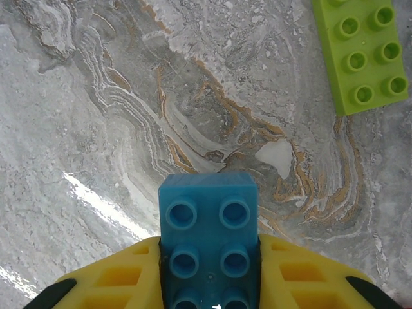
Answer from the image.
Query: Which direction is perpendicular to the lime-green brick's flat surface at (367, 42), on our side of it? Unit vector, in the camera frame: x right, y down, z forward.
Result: (-0.07, 0.12, -0.99)
